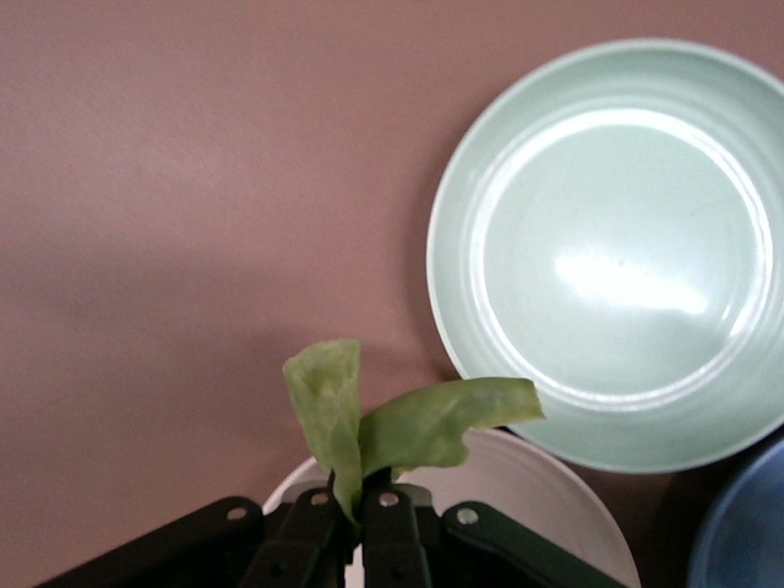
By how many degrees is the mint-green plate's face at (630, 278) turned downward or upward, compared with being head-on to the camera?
0°.
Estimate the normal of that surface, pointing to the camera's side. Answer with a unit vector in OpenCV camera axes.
(-0.03, 0.02, -1.00)
